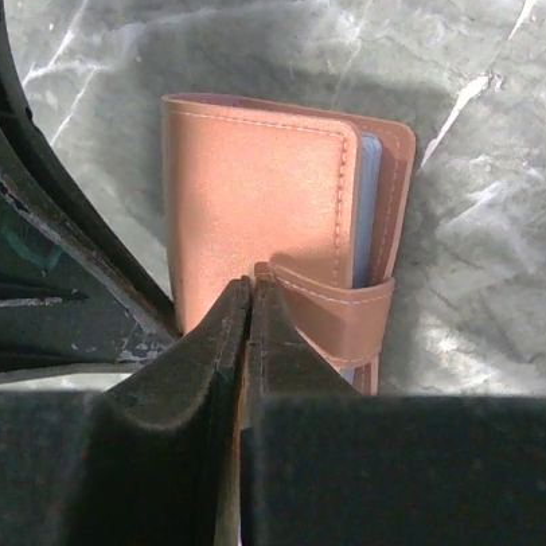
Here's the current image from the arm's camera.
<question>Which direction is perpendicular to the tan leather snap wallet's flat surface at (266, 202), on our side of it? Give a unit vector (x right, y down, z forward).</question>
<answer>[-0.57, 0.24, -0.79]</answer>
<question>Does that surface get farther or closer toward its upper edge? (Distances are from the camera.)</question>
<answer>Closer</answer>
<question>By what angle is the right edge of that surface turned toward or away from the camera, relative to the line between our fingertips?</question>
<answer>Toward by 34°</answer>
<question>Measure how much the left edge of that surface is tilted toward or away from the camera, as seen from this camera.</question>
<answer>Away by 36°</answer>
